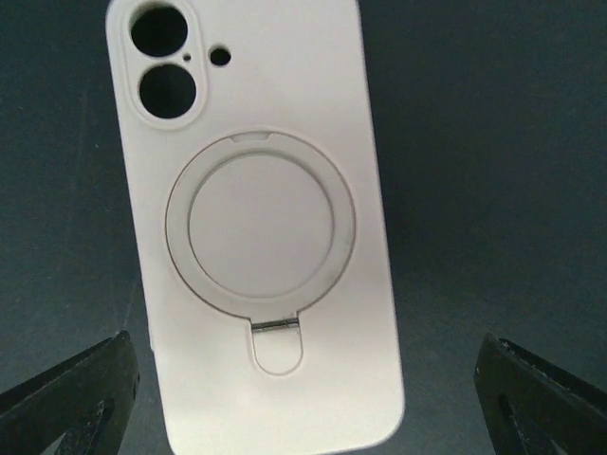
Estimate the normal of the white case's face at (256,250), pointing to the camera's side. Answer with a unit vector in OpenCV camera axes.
x=0.10, y=0.04, z=-0.99
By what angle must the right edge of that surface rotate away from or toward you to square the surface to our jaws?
Turn it toward me by 7 degrees
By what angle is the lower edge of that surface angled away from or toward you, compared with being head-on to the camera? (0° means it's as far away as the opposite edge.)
Away by 6 degrees
